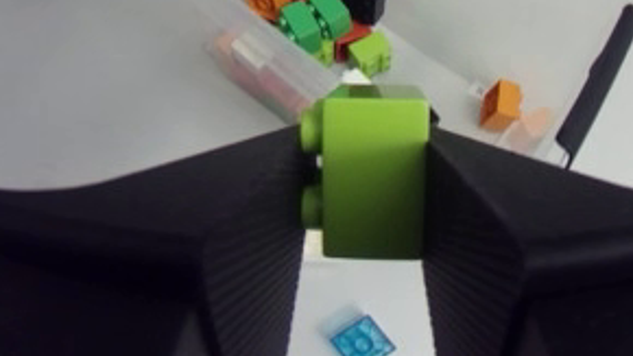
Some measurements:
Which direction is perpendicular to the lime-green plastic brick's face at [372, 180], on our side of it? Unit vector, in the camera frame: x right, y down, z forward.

(-0.13, 0.26, -0.96)

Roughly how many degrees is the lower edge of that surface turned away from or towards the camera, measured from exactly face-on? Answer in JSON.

{"direction": "away", "degrees": 15}

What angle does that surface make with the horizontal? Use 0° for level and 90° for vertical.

34°

